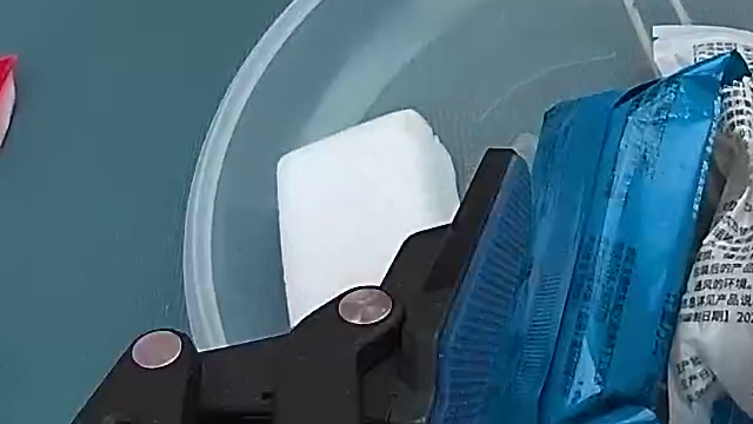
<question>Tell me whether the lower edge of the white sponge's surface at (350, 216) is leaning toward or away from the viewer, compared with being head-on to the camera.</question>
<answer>Toward.</answer>
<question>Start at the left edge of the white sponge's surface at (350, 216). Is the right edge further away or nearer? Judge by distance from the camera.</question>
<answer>Nearer.</answer>
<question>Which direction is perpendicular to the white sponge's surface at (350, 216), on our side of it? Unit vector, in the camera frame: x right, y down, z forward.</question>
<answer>(-0.45, -0.33, -0.83)</answer>
